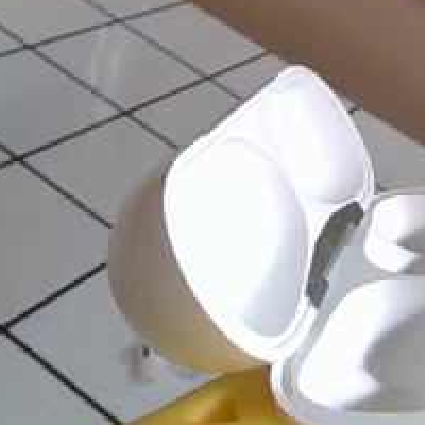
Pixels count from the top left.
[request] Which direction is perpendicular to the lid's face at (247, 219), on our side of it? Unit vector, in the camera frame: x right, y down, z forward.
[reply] (0.76, -0.39, -0.52)
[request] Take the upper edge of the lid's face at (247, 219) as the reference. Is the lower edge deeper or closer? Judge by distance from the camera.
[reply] closer
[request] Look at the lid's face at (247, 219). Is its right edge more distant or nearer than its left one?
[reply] more distant
